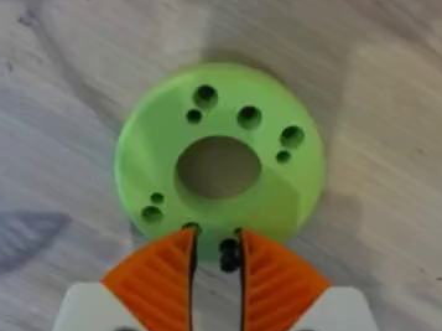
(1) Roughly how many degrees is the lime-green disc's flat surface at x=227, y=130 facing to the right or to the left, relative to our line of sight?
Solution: 2° right.
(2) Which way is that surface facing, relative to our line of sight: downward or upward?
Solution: Down.
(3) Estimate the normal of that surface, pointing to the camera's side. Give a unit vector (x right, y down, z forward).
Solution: x=0.01, y=0.38, z=-0.92
